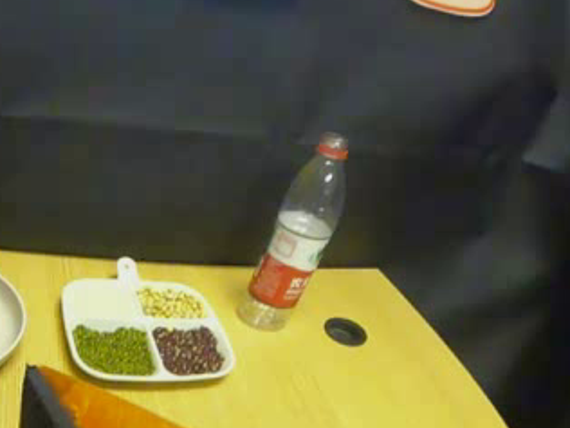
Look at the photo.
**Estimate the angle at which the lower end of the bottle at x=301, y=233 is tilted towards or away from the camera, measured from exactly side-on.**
13° away from the camera.

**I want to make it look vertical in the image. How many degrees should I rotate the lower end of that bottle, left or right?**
Turn it 23° right.

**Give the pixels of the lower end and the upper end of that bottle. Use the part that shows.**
x=256, y=327 and x=336, y=135

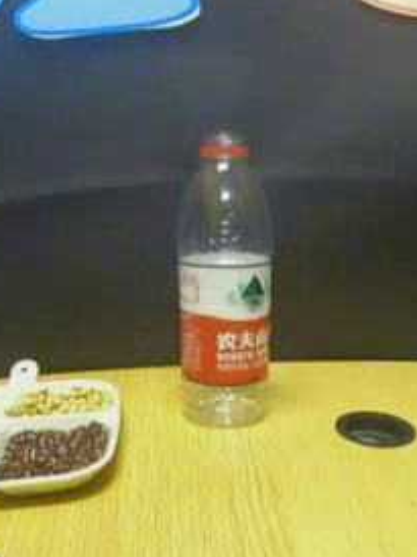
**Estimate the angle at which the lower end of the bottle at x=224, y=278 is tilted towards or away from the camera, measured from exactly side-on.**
1° away from the camera.

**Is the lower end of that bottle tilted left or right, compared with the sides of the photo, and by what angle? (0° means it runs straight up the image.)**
0°.

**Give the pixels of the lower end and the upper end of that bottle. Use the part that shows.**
x=221, y=426 and x=224, y=133

